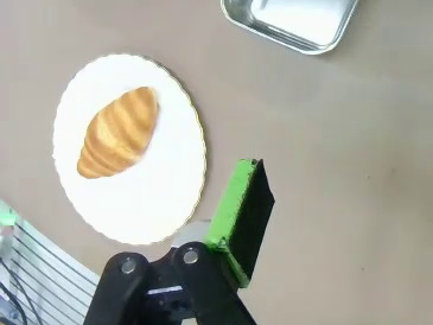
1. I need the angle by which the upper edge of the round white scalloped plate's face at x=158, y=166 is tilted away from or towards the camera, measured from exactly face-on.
8° towards.
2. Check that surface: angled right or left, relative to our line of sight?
Left.
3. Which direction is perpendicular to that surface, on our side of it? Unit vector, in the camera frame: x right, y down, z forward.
(-0.36, 0.12, -0.93)
